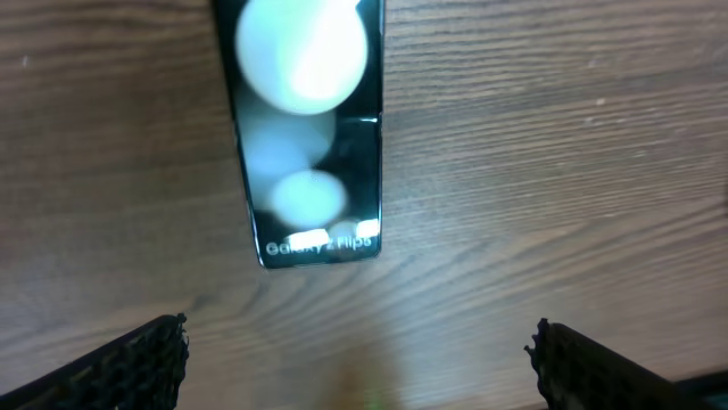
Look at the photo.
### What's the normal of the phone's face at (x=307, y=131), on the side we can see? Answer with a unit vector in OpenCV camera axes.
[0.15, 0.48, -0.87]

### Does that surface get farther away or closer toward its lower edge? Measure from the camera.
farther away

